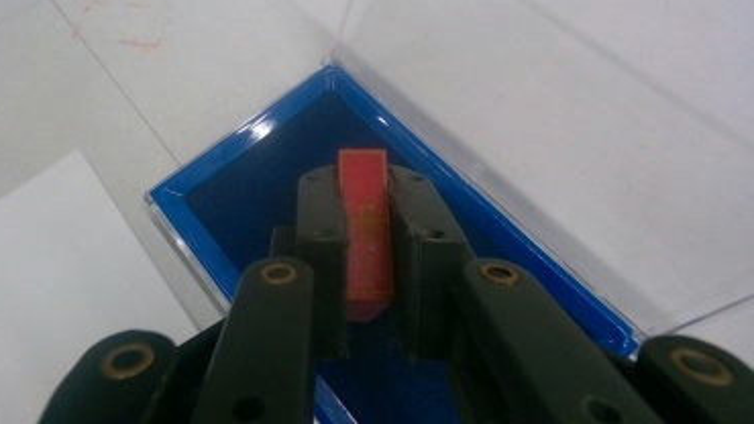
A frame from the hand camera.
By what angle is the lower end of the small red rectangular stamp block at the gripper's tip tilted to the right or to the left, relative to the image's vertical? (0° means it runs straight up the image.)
to the right by 4 deg
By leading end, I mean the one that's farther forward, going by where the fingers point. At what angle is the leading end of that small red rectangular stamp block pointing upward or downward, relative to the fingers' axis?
upward by 45 deg
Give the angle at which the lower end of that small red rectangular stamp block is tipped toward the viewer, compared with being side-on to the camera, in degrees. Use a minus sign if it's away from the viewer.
21
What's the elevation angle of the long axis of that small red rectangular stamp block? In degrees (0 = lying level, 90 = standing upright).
2 deg
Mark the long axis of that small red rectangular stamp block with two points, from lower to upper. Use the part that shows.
(374, 321) and (361, 149)
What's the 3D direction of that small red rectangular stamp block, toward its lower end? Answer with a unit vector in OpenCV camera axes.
(0.08, 0.92, -0.38)
